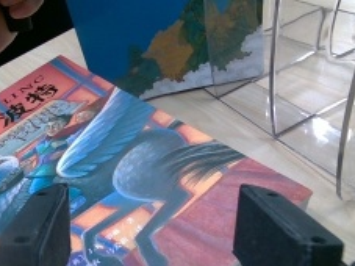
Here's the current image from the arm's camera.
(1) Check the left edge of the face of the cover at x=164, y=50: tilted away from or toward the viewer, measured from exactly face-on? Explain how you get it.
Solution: Normal (right, down, forward): (0.19, 0.50, -0.85)
Result: toward
